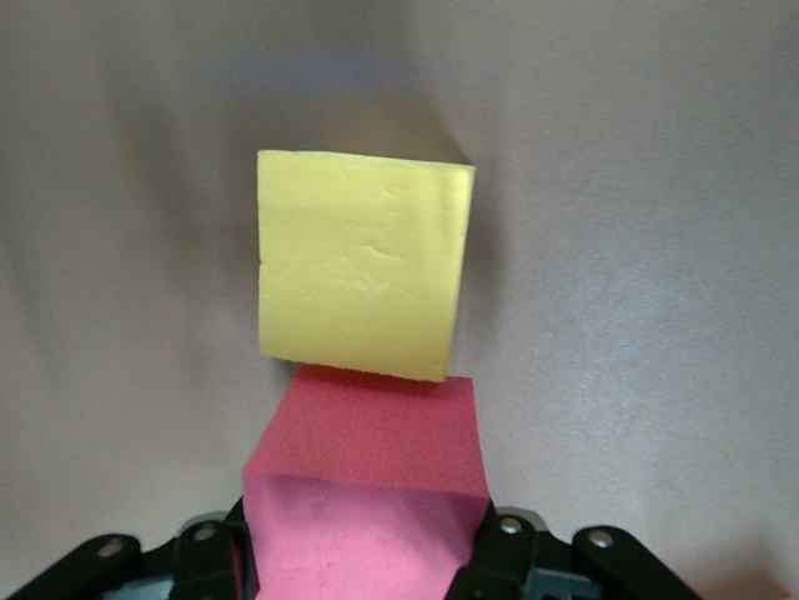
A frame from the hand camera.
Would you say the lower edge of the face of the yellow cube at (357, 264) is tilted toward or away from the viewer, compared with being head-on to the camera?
Away.
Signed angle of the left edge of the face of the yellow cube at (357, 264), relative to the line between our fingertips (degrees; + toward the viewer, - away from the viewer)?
-10
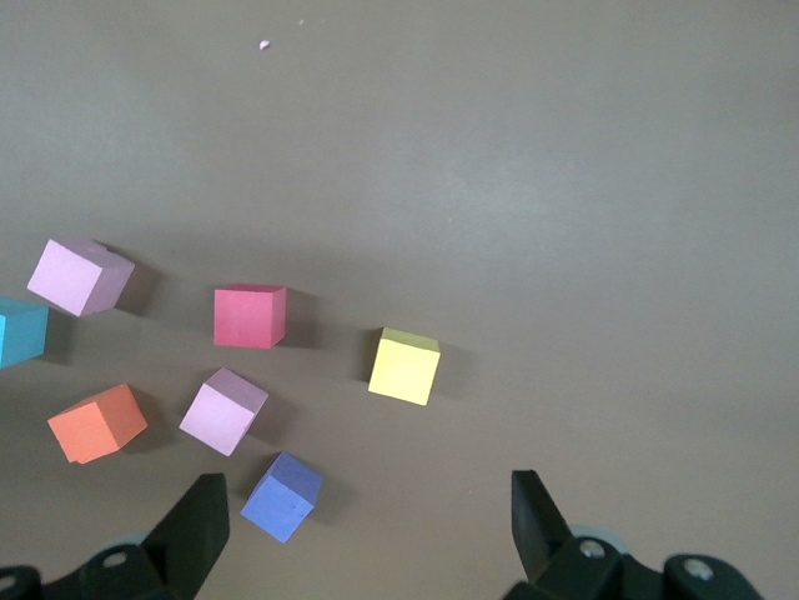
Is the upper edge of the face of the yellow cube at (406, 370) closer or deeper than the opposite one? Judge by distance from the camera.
Closer.
